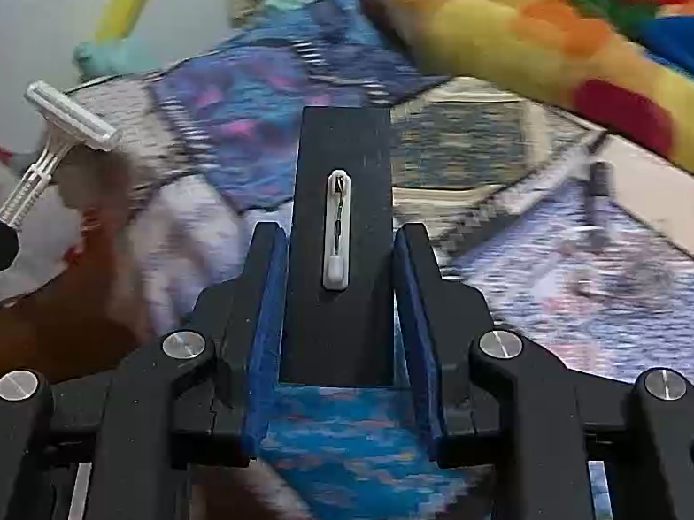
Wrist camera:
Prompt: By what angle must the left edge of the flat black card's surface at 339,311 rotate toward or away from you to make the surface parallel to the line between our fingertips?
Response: turn it away from me by 2°

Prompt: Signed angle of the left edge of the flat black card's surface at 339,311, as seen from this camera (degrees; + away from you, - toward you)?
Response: -3

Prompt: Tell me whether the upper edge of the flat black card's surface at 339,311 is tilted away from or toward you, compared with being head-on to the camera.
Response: away from me

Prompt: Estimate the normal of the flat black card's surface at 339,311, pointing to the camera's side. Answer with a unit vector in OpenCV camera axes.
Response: [0.06, -0.38, -0.92]

